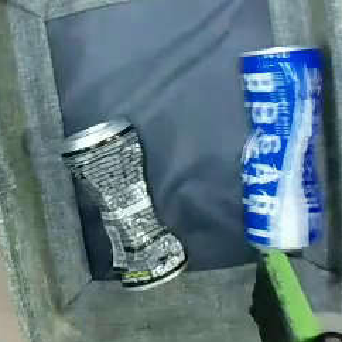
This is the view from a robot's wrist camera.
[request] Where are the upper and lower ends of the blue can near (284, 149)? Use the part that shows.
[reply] (283, 46) and (281, 252)
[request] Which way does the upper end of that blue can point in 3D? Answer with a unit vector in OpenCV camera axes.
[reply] [-0.04, -0.96, -0.28]
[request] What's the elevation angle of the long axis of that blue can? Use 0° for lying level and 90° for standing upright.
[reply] 5 deg
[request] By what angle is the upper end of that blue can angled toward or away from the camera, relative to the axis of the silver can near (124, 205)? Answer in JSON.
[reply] {"direction": "away", "degrees": 2}
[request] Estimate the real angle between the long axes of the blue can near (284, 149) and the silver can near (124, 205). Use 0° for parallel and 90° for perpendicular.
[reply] 19 deg
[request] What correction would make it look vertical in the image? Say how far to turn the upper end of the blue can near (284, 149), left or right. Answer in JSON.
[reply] {"turn": "left", "degrees": 1}
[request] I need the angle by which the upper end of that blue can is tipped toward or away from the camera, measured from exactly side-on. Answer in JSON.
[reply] {"direction": "toward", "degrees": 15}
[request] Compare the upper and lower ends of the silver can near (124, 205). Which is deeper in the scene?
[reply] The lower end
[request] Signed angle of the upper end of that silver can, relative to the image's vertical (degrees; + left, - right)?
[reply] 23
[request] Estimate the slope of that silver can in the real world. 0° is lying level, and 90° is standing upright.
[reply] 5 deg
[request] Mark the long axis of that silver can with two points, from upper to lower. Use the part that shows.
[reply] (90, 126) and (158, 284)
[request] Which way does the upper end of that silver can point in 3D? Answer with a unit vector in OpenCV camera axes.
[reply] [-0.37, -0.90, -0.24]
